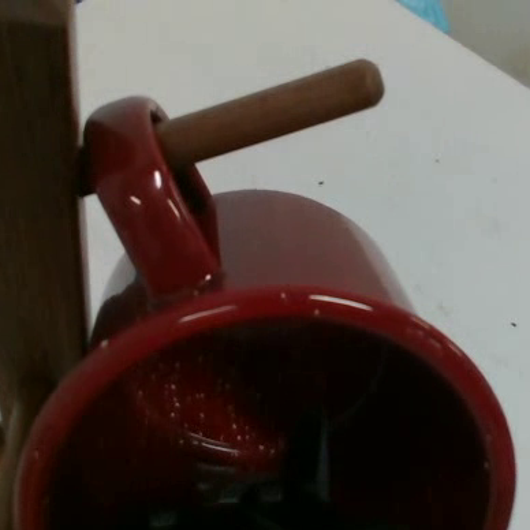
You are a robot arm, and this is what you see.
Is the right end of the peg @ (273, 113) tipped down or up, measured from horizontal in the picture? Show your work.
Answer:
Ends: right (382, 78); left (162, 149)
Result: up
